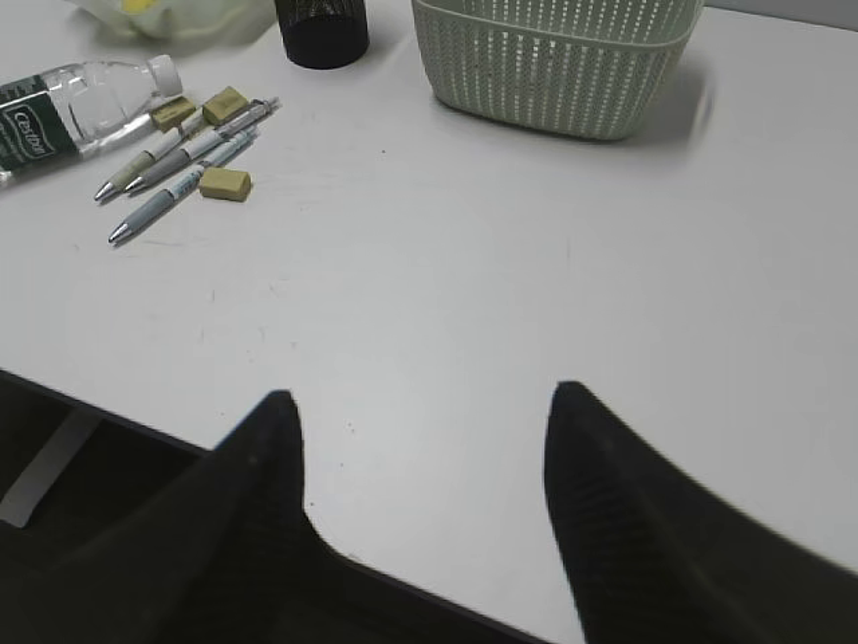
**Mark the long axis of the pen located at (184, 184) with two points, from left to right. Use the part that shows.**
(110, 243) and (255, 127)

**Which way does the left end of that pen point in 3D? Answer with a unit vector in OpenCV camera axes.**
[-0.53, 0.69, -0.48]

